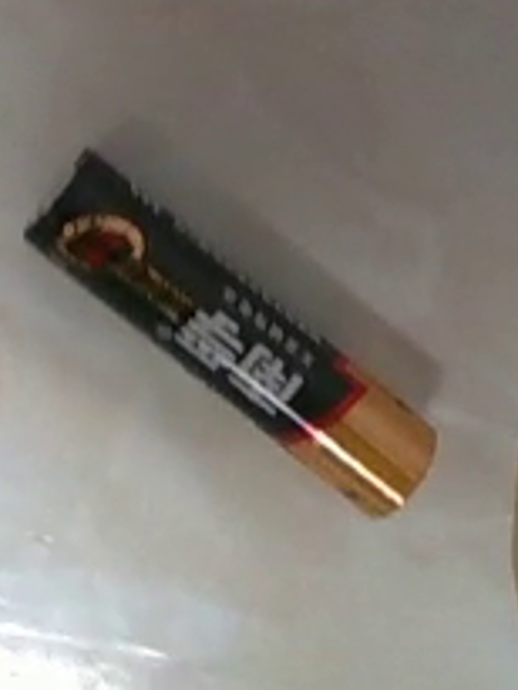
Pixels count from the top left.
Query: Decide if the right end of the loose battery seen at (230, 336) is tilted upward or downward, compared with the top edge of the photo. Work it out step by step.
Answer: Ends: right (422, 483); left (48, 196)
Result: down
